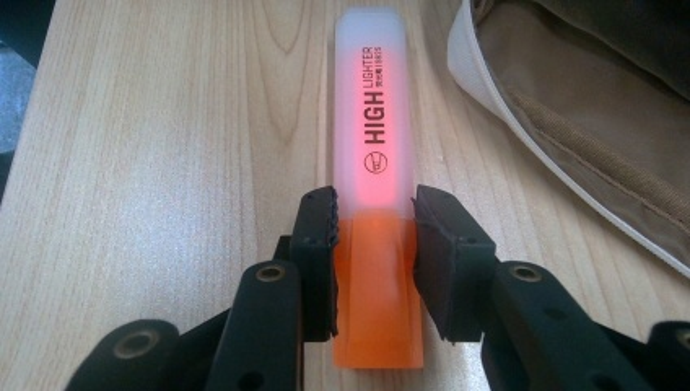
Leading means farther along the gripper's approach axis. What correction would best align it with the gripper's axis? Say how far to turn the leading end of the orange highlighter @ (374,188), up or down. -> Turn it down by 48°.
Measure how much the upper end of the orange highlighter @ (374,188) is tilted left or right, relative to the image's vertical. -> Left by 2°.
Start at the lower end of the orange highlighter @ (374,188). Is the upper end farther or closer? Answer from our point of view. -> Farther.
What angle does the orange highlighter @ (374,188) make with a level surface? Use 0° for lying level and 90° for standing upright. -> 4°.
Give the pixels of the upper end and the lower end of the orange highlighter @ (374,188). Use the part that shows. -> (369,7) and (378,367)
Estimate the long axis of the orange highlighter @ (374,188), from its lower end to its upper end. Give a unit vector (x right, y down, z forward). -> (0.01, -0.92, 0.40)
